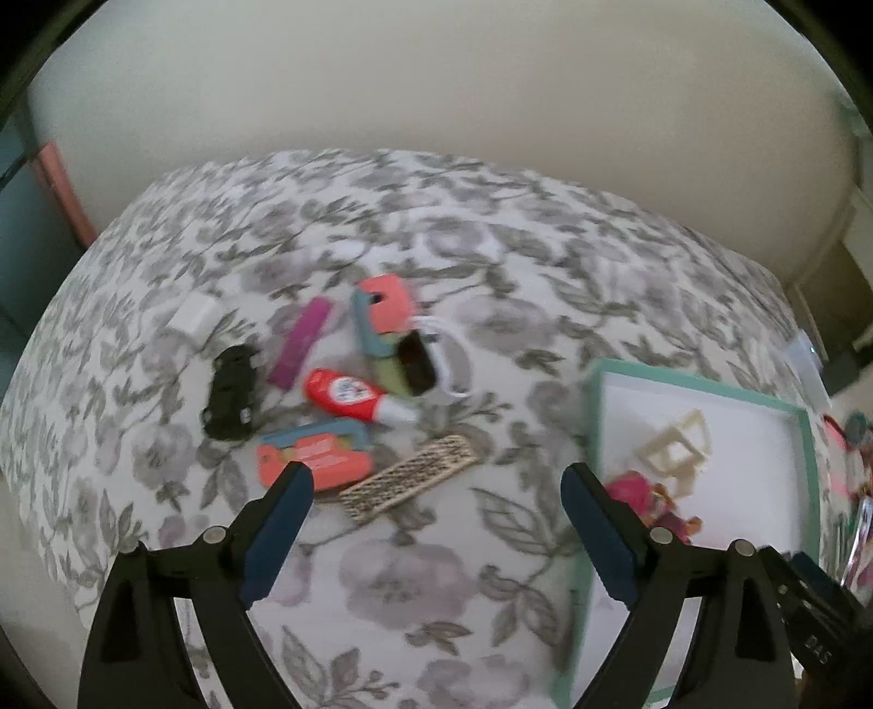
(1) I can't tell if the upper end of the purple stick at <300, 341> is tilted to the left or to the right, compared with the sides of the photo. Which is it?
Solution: right
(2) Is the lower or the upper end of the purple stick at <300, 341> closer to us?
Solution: lower
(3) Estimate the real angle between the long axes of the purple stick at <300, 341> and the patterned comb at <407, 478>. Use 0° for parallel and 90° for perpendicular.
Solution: 44 degrees
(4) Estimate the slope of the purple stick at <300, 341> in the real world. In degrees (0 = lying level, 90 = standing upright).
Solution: 1 degree
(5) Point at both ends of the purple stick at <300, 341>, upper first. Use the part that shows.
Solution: <325, 296> and <277, 387>
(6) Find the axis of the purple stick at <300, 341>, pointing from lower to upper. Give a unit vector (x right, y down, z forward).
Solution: x=0.24, y=-0.82, z=0.53
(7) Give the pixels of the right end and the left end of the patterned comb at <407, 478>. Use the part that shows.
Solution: <468, 441> and <345, 512>
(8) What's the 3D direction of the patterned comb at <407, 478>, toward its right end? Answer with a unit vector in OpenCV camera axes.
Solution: x=0.84, y=-0.45, z=0.29
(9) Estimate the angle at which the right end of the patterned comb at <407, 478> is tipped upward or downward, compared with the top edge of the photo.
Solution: up by 30 degrees
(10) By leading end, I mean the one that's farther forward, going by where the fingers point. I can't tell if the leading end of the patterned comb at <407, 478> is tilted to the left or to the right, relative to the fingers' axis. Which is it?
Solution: right
